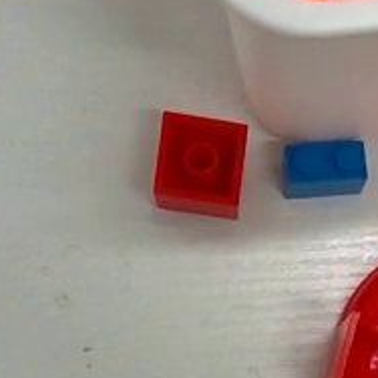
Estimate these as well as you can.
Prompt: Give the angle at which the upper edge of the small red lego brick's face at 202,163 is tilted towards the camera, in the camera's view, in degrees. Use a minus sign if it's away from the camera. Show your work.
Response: Normal (right, down, forward): x=-0.04, y=-0.18, z=-0.98
Result: -12

